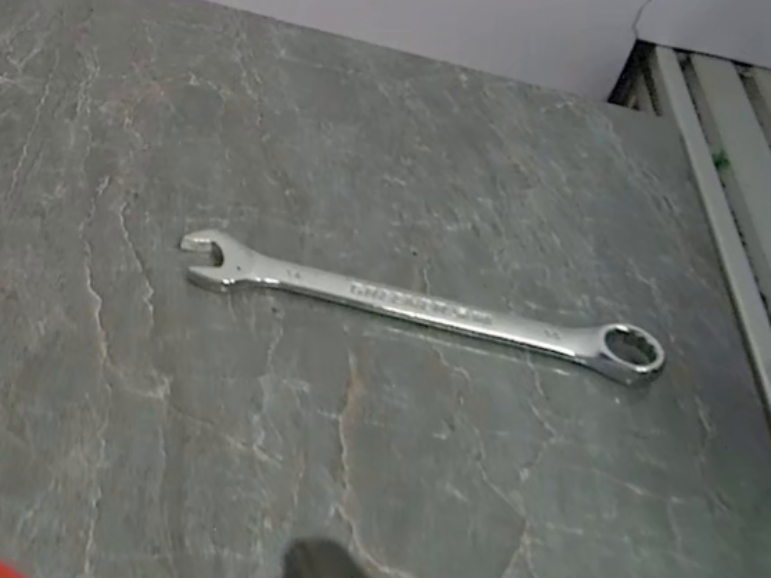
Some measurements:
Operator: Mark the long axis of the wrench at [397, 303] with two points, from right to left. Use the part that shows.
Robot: [664, 367] and [179, 251]
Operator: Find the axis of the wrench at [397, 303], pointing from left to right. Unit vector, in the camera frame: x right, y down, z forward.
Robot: [0.95, 0.19, 0.24]
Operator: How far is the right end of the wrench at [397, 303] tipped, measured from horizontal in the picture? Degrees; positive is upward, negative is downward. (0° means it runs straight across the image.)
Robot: -13
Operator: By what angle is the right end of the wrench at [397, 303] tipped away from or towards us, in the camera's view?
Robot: 15 degrees away from us
